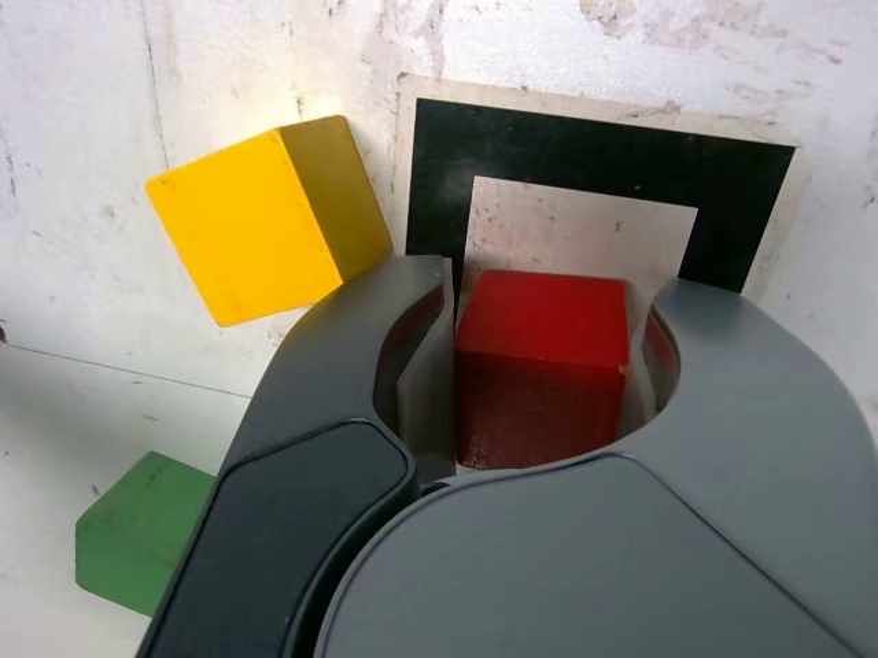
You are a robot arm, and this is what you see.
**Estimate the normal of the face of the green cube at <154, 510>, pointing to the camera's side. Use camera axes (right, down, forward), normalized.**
x=0.33, y=-0.74, z=-0.58

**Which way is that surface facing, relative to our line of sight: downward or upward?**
up

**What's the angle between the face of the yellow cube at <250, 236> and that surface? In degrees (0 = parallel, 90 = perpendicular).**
81 degrees

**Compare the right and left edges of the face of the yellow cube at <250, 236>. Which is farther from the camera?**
left

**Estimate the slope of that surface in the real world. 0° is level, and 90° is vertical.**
2 degrees

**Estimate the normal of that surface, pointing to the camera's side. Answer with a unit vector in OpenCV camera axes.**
x=-0.19, y=0.40, z=-0.89

